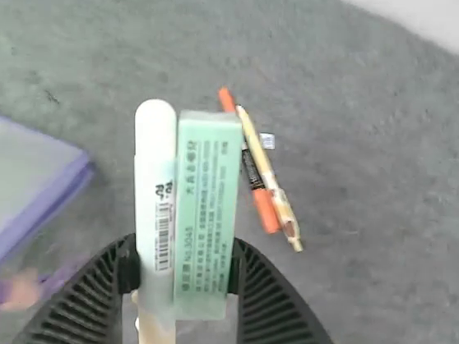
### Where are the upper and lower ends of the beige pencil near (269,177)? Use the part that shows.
(238,105) and (301,250)

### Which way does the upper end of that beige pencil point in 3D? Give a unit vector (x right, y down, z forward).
x=-0.39, y=-0.91, z=0.13

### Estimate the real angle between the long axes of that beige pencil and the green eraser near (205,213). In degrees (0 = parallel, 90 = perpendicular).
36°

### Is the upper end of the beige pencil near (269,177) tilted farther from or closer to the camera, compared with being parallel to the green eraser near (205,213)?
farther

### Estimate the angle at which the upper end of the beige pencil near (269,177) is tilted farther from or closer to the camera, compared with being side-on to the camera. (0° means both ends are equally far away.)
farther by 5°

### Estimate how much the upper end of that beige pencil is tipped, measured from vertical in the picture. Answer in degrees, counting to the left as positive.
24

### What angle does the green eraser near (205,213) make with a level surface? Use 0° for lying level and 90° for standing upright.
32°

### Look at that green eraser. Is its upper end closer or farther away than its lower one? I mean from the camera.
closer

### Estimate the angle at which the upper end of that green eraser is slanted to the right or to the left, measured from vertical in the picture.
right by 3°

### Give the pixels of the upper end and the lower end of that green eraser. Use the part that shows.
(210,111) and (200,319)

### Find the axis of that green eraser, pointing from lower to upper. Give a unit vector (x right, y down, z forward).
x=0.06, y=-0.95, z=-0.30

